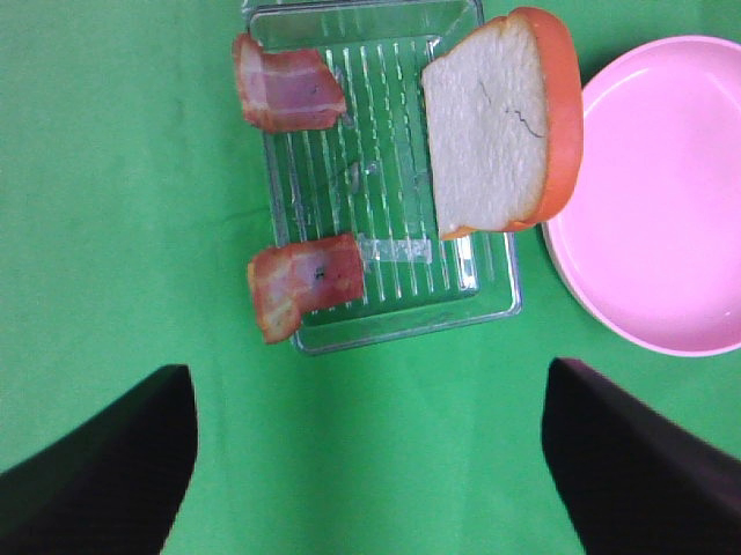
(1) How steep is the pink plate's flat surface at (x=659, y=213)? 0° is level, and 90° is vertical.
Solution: 2 deg
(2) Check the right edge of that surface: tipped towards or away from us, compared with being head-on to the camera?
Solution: Away
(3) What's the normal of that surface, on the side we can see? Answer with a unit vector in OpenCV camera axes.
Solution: [0.22, 0.07, -0.97]
